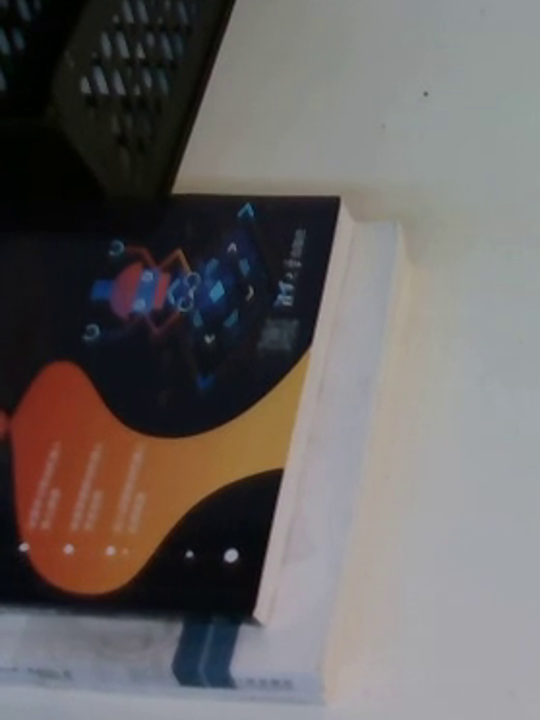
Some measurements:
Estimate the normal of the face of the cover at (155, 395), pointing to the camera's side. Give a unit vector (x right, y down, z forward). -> x=-0.26, y=-0.45, z=-0.86
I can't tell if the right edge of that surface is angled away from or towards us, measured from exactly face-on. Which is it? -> towards
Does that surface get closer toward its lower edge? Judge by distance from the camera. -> yes
